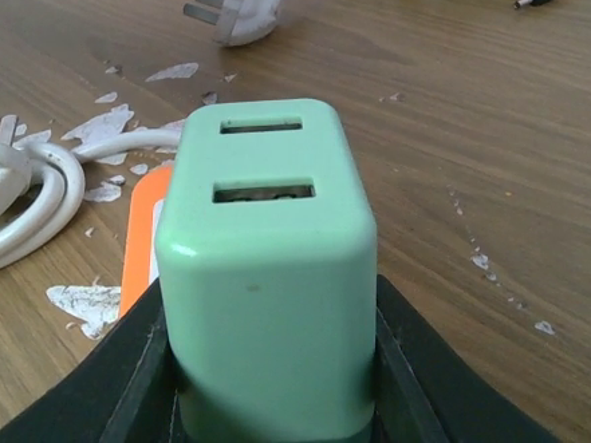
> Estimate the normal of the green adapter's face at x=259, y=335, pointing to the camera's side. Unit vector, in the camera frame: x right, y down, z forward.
x=0.03, y=0.51, z=-0.86
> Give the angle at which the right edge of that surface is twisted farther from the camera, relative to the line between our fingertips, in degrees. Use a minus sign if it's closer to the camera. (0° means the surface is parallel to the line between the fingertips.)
0
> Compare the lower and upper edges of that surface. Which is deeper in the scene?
The lower edge
